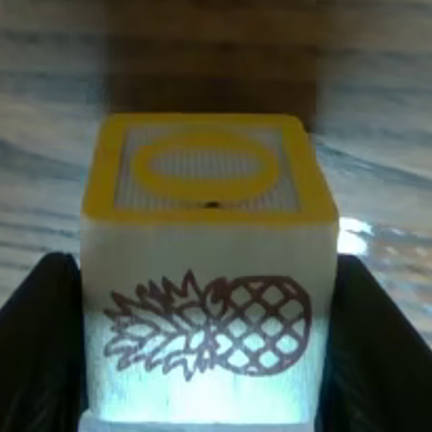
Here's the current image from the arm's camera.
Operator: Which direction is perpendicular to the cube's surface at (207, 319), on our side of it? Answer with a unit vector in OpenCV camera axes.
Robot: x=0.02, y=0.45, z=-0.89
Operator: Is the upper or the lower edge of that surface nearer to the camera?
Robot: Upper
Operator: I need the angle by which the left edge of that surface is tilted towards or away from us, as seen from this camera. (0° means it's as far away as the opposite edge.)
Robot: 0 degrees
